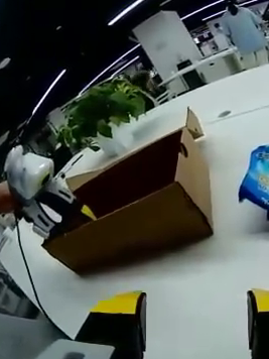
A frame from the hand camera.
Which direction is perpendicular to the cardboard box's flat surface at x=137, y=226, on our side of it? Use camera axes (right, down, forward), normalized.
(-0.21, 0.58, -0.79)

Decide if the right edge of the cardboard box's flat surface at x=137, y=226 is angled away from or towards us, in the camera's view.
Towards us.

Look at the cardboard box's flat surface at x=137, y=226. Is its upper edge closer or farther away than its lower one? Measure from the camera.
Closer.

